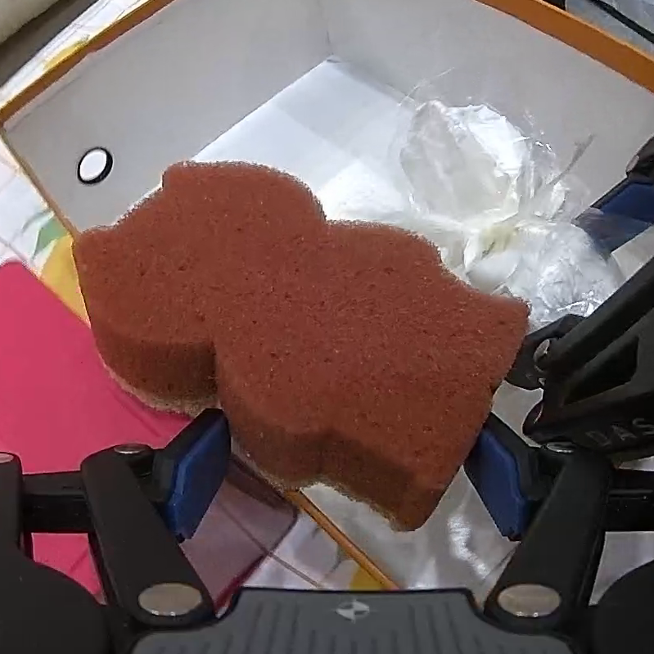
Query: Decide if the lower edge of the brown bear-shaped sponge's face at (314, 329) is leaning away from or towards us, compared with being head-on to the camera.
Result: Towards.
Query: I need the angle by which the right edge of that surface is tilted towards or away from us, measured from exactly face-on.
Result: Towards by 1°.
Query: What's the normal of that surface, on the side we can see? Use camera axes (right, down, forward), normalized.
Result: [0.01, -0.59, -0.81]
